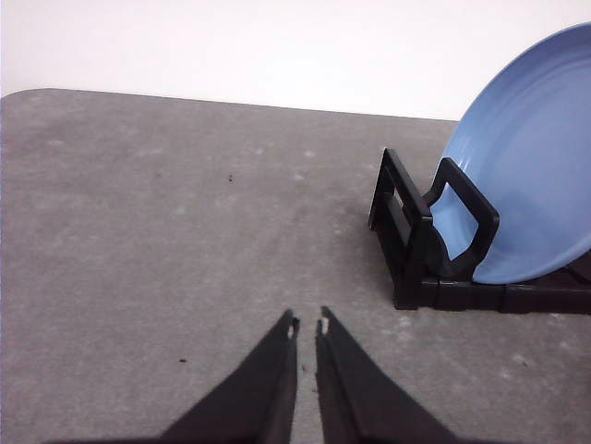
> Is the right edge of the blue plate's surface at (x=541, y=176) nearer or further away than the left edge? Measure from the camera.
nearer
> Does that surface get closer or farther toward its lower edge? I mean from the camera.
closer
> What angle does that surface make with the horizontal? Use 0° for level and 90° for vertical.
72°
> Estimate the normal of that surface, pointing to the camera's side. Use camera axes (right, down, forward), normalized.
[-0.92, -0.32, -0.22]
